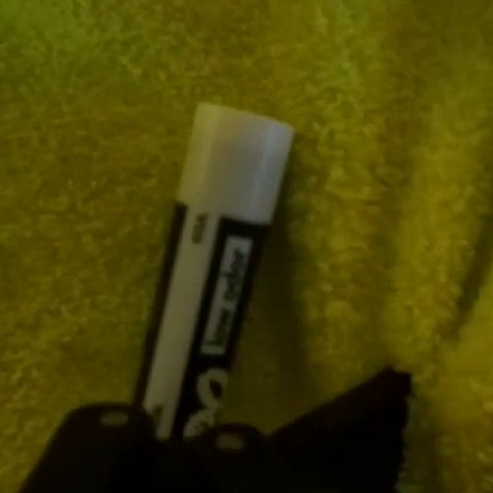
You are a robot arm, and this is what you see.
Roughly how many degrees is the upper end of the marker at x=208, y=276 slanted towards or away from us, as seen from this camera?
towards by 7°

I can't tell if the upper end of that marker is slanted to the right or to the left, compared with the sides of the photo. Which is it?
right

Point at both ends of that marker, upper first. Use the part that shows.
x=247, y=113 and x=169, y=440

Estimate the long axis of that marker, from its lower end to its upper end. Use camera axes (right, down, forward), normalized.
x=0.23, y=-0.97, z=-0.07

